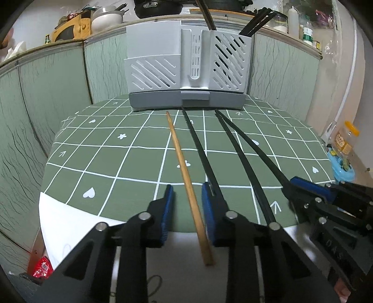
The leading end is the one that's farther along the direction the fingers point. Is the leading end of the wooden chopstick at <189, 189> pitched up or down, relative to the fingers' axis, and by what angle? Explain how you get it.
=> Ends: upper <168, 111>; lower <211, 266>
Axis, lower to upper (right, down, forward): (-0.21, -0.64, 0.74)
Fingers: (-0.01, -0.24, 0.97)
Result: Up by 27 deg
